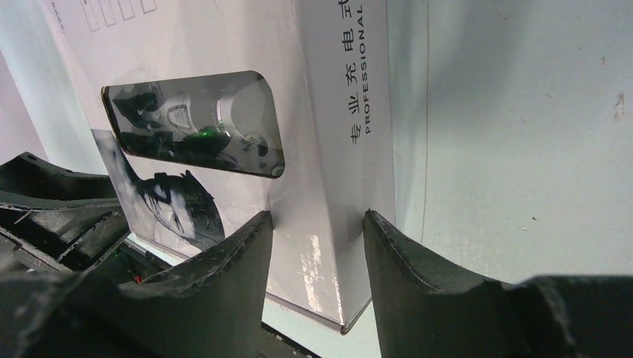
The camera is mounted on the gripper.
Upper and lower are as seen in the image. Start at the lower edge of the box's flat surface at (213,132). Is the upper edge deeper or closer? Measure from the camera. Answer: Closer
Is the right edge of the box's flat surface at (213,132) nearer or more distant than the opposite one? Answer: Nearer
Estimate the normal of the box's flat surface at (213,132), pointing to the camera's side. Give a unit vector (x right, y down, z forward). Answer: [-0.58, 0.37, -0.73]
